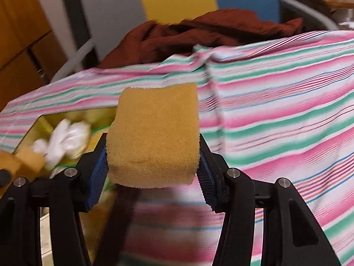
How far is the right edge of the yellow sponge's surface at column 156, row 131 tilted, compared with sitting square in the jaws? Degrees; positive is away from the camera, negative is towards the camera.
-6
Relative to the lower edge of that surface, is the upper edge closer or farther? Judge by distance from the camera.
farther
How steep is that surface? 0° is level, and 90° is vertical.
14 degrees
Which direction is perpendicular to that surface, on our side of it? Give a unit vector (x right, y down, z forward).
[0.01, -0.50, -0.86]
